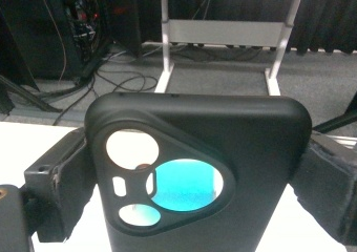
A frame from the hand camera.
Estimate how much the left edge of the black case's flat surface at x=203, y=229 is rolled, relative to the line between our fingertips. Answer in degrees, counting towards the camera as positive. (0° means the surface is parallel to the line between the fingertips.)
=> 0
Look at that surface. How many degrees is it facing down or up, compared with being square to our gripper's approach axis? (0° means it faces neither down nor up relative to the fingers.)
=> 8 degrees down
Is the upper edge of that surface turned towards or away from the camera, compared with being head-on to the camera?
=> towards the camera
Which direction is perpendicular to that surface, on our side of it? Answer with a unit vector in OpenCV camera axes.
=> [0.04, 0.43, -0.90]
